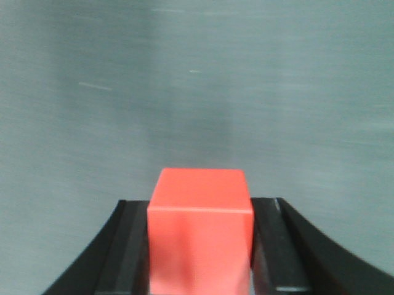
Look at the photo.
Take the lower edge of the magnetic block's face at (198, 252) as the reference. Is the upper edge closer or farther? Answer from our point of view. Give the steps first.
Normal (right, down, forward): [-0.03, 0.28, -0.96]
Result: closer
